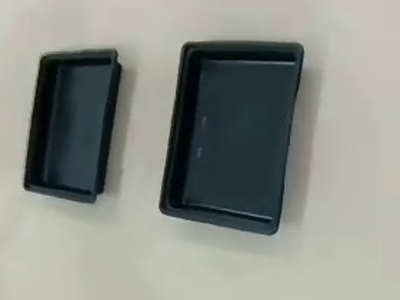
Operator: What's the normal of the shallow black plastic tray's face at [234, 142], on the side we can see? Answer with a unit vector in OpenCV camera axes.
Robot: (-0.50, -0.12, -0.86)
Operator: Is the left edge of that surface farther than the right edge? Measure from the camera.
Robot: yes
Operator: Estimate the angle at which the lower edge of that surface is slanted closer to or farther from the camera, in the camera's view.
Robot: 9 deg closer
